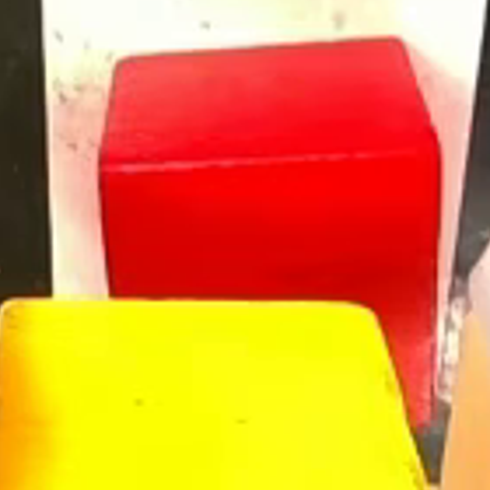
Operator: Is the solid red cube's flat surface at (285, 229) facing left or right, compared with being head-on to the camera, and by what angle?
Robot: 3 degrees right
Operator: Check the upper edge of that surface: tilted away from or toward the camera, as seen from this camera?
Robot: Toward the camera
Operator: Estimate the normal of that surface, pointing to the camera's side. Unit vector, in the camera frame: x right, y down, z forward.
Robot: (0.03, 0.44, -0.90)
